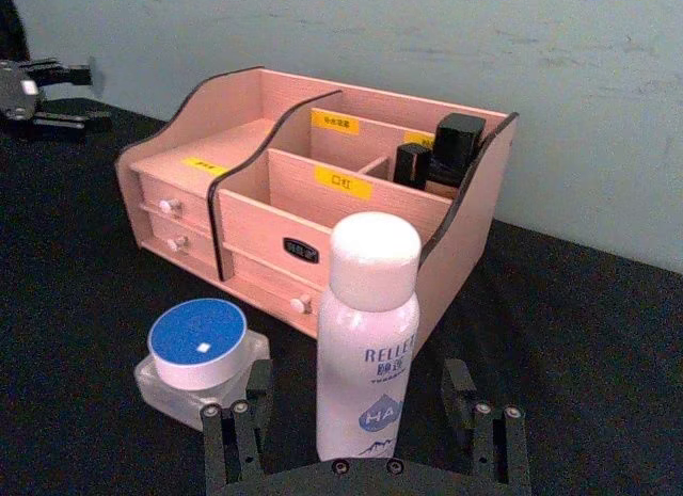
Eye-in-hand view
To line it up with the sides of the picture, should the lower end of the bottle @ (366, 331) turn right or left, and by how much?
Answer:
Turn it 6 deg right
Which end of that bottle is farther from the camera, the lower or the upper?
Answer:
The lower end
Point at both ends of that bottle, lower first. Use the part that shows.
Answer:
(353, 464) and (378, 212)
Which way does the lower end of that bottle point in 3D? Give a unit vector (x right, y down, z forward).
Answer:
x=-0.05, y=0.87, z=0.49
